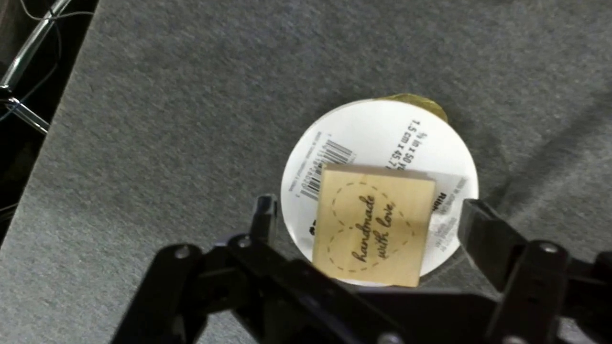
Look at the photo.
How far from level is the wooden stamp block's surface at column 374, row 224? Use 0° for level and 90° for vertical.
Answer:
3 degrees.
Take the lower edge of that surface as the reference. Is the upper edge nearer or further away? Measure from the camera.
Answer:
Nearer.
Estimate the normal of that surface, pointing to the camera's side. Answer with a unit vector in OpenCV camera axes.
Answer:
x=-0.10, y=0.19, z=-0.98
